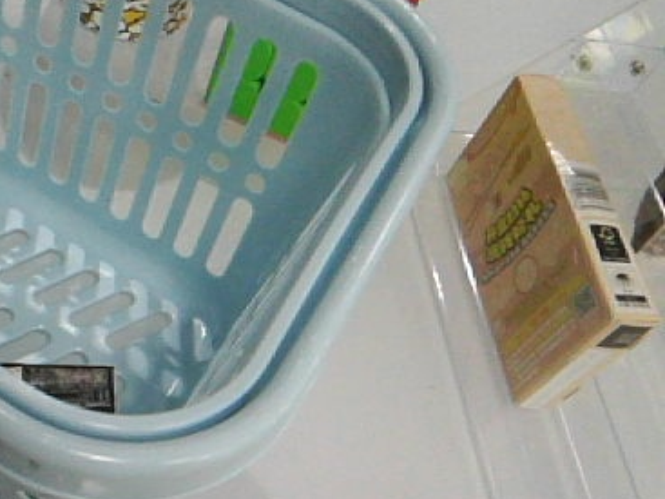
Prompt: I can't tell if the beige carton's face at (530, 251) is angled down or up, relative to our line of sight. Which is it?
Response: Up.

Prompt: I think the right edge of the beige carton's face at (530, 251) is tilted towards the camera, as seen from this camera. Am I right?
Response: Yes.

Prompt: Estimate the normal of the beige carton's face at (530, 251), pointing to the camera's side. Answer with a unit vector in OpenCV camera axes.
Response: [-0.92, -0.08, -0.39]

